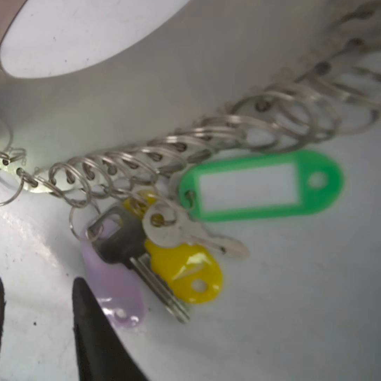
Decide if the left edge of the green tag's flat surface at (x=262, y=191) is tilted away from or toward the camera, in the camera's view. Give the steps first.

Normal (right, down, forward): [0.20, 0.15, -0.97]
Result: toward

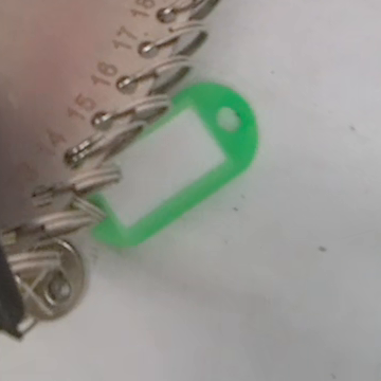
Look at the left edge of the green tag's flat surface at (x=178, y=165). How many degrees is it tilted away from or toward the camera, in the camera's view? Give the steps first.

Normal (right, down, forward): [0.10, -0.12, -0.99]
Result: toward by 5°

